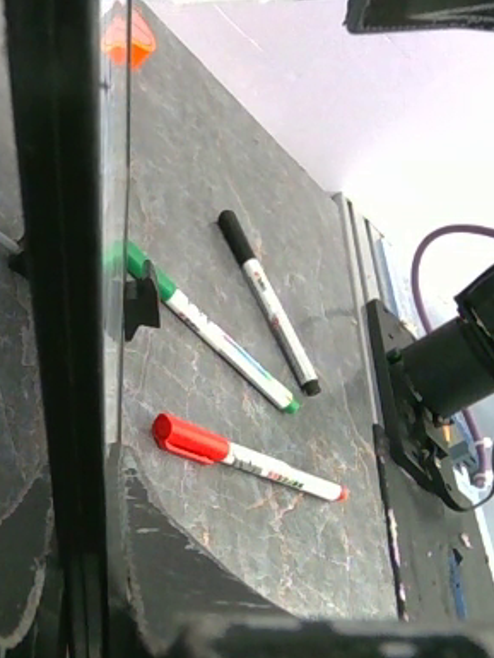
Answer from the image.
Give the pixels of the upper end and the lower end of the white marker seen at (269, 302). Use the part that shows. (222, 212) and (316, 393)
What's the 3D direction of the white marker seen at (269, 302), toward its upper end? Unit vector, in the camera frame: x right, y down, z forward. x=-0.41, y=-0.83, z=0.38
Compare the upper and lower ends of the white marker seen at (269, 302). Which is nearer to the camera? lower
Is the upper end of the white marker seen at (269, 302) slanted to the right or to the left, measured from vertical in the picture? left
